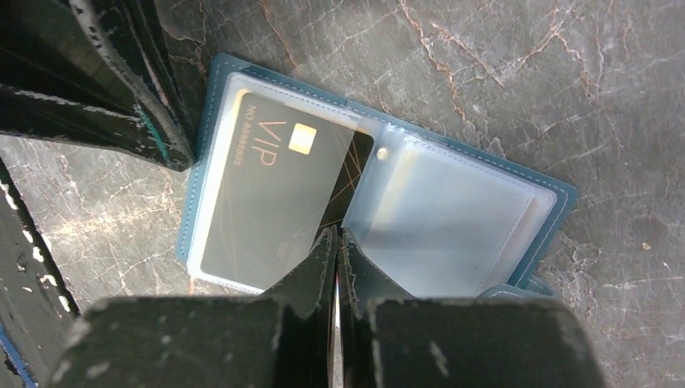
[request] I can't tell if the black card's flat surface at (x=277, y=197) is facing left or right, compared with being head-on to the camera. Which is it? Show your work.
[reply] Normal (right, down, forward): [-0.11, 0.33, -0.94]
Result: Left.
